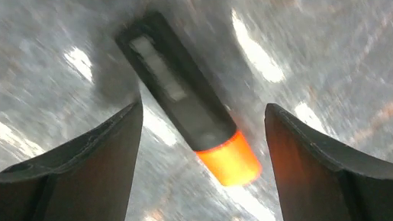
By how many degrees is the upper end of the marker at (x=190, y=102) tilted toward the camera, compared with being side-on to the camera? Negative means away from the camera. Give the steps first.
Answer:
Ends: upper (x=135, y=21); lower (x=246, y=185)
Axis, lower to upper (right, down, forward): x=-0.51, y=-0.75, z=-0.42
Result: 26
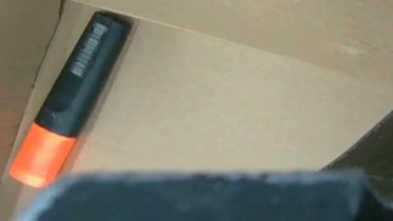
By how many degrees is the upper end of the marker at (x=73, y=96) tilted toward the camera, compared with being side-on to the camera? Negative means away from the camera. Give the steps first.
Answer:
Ends: upper (x=117, y=17); lower (x=23, y=185)
Axis, lower to upper (right, down, forward): x=0.41, y=-0.88, z=-0.24
Result: 16
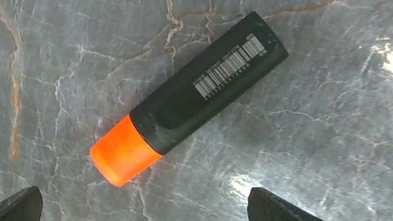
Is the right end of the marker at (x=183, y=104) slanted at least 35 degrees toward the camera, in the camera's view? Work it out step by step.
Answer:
Ends: right (x=272, y=31); left (x=100, y=172)
Axis, left to right (right, down, forward): x=0.75, y=-0.60, z=-0.28
Result: nope
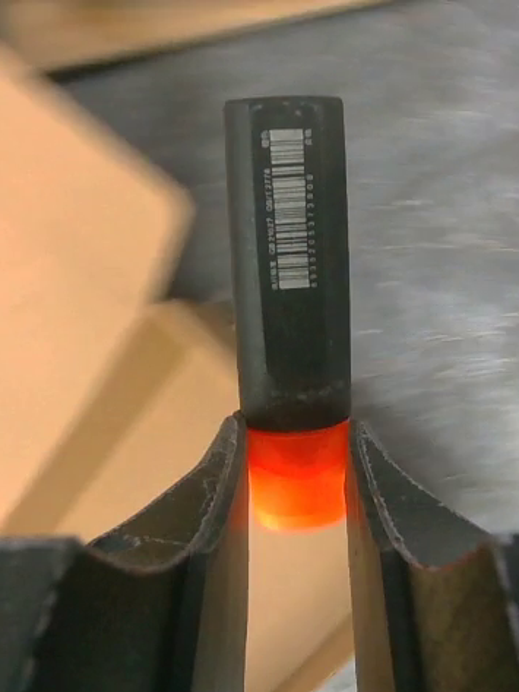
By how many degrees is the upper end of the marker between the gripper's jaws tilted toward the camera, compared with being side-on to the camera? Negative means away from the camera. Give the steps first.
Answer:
Ends: upper (x=285, y=97); lower (x=300, y=529)
Axis, lower to upper (right, down, forward): x=-0.05, y=-0.98, z=-0.21
Result: 11
